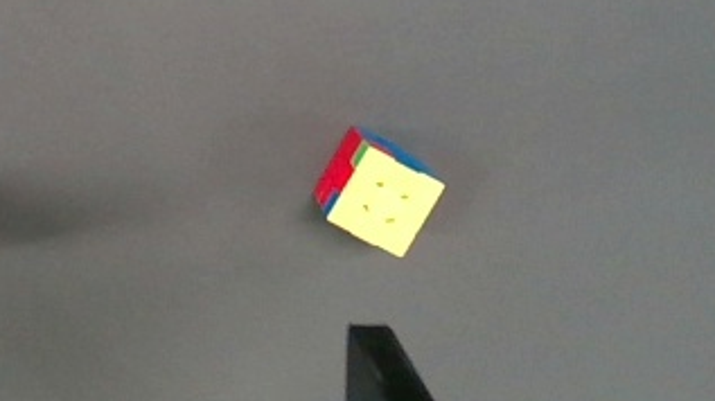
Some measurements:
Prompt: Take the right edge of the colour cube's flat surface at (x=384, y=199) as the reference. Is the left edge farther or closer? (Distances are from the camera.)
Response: Closer.

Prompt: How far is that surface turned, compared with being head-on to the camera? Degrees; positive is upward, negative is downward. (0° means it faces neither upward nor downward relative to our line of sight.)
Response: -18

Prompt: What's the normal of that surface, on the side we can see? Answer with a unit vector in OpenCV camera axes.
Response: x=0.18, y=0.30, z=-0.94

